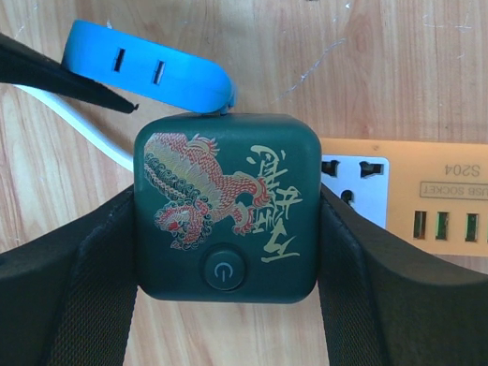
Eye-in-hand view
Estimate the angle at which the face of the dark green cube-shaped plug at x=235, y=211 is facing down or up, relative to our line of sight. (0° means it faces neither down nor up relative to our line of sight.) 16 deg down.
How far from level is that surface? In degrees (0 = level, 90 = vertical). 4 deg.
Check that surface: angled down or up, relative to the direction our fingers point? Up.
